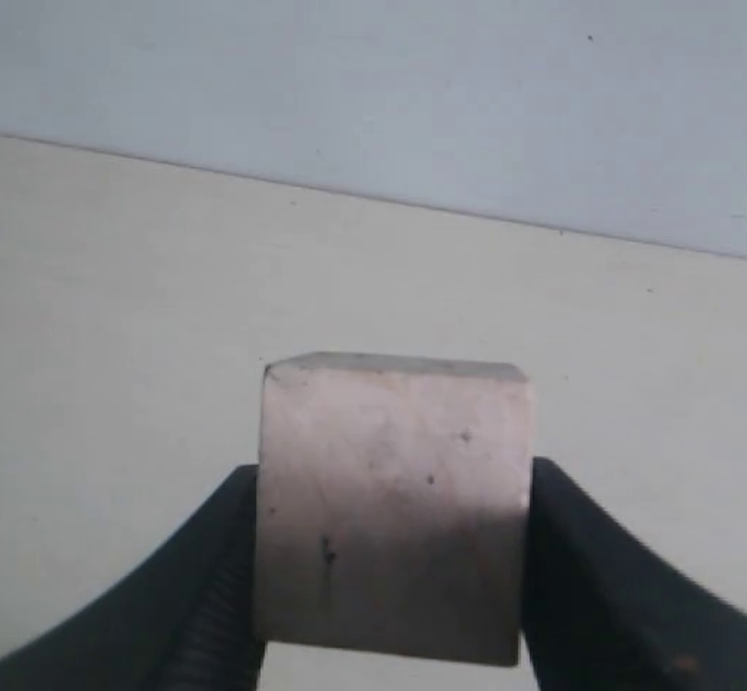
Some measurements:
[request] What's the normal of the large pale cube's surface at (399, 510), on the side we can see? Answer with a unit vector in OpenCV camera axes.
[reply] [-0.10, 0.06, -0.99]
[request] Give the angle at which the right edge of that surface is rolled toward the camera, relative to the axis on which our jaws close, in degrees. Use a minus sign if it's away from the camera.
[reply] 6
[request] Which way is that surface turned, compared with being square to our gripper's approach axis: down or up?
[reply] Up.
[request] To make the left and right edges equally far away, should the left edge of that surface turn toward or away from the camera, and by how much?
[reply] Turn it toward the camera by 4 degrees.
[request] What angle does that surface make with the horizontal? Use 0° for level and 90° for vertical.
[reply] 23 degrees.
